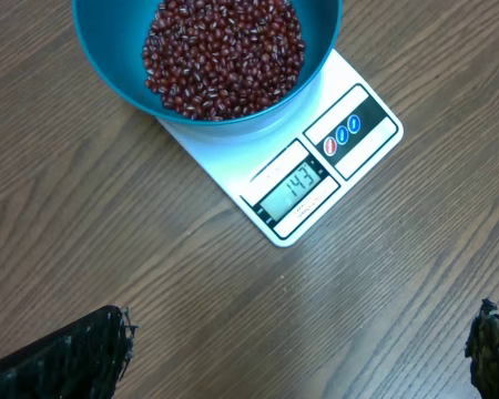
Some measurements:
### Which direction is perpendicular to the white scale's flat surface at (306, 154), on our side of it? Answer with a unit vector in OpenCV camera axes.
(-0.01, -0.04, -1.00)

